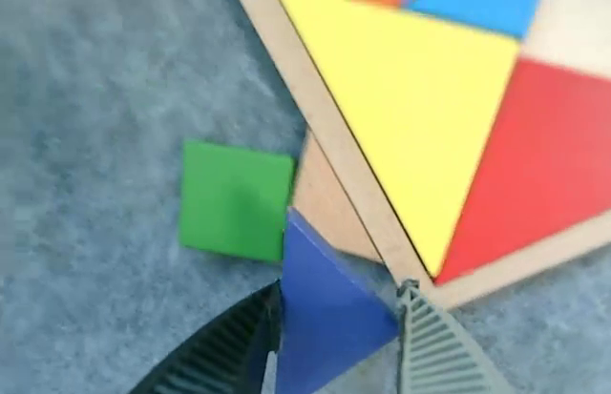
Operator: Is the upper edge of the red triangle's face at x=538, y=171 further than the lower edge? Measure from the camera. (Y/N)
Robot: N
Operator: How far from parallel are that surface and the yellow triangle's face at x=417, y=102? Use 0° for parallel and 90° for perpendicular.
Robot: 3 deg
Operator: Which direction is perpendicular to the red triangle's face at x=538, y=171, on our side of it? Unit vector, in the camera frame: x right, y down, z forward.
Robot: x=-0.13, y=0.20, z=-0.97
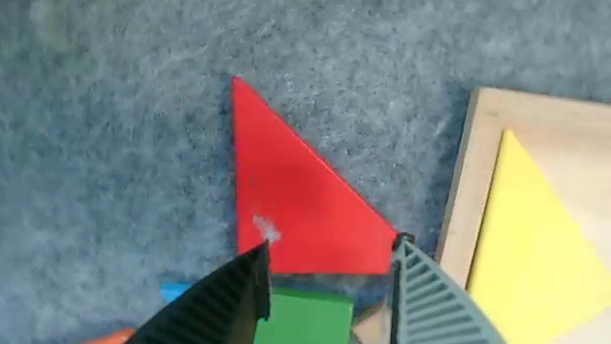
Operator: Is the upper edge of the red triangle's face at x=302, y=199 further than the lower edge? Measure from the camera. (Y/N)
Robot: N
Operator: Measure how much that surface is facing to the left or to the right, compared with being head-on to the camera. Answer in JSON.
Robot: {"direction": "left", "degrees": 4}
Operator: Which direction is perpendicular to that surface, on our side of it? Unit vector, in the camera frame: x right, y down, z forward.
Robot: x=-0.06, y=0.10, z=-0.99
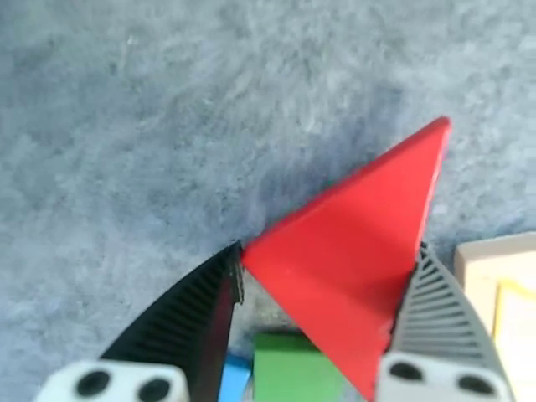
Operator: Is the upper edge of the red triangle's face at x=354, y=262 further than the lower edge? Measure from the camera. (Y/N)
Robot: N
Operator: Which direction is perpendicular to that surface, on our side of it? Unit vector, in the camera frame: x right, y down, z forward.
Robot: x=-0.21, y=0.49, z=-0.85
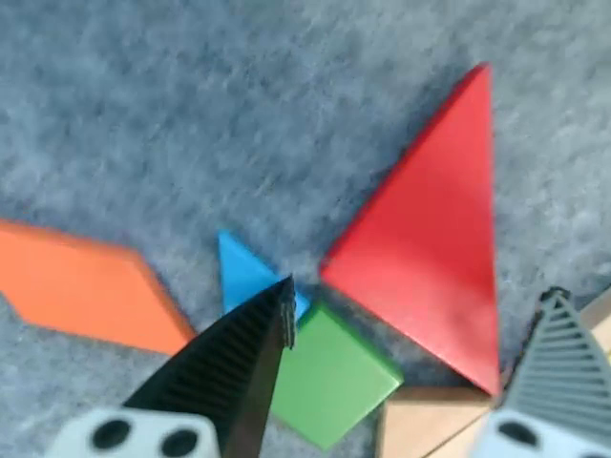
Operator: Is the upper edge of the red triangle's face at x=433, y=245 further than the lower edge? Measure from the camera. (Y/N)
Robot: N
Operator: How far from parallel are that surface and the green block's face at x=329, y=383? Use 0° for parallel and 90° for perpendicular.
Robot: 2 deg
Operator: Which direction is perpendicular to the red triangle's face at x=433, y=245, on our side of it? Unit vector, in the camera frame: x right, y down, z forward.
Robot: x=0.02, y=0.23, z=-0.97
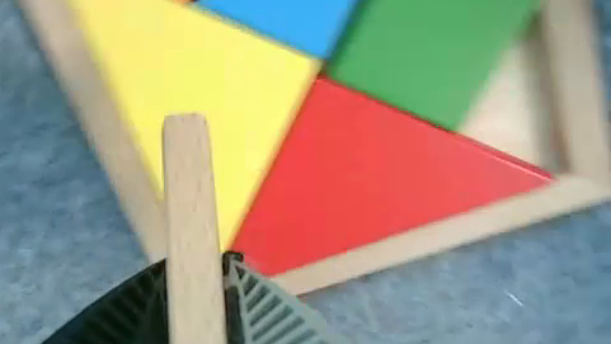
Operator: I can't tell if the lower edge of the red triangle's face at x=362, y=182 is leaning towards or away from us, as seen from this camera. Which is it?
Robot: Away
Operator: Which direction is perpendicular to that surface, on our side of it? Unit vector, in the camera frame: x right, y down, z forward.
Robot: x=0.09, y=0.37, z=-0.93
